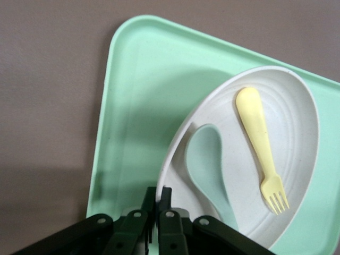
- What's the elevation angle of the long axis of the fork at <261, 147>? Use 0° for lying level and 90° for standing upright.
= 3°
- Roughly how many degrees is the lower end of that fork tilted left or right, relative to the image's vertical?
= right by 16°
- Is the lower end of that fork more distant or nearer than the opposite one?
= more distant
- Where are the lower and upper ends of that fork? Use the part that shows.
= <280, 214> and <244, 88>
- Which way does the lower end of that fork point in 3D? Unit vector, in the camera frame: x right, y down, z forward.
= x=0.39, y=0.87, z=0.31
